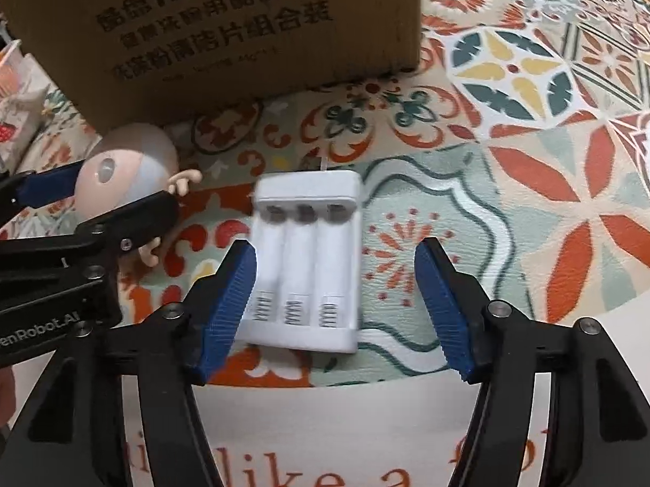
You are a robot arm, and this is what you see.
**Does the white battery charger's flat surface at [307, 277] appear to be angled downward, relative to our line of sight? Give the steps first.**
Normal (right, down, forward): [-0.21, -0.37, -0.91]
Result: Nope

